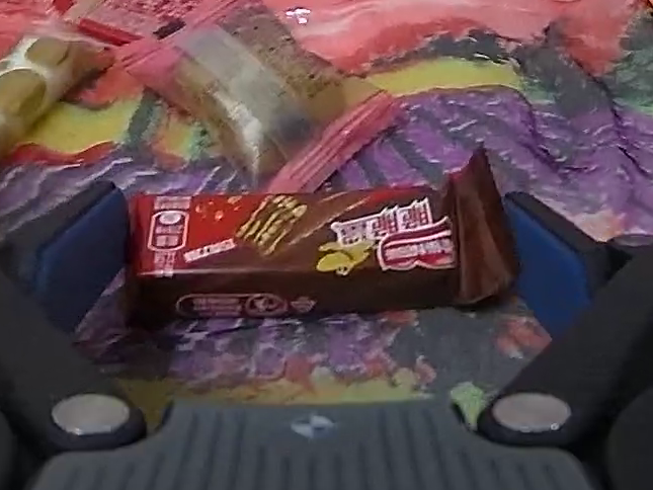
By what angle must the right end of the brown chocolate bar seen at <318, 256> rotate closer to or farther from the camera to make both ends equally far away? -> turn it closer to the camera by 5 degrees
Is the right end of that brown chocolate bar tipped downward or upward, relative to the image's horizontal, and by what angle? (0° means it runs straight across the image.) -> upward by 4 degrees
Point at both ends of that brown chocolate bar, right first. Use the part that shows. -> <515, 236> and <121, 265>
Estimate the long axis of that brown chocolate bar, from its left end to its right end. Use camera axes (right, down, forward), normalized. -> x=0.99, y=-0.08, z=0.10
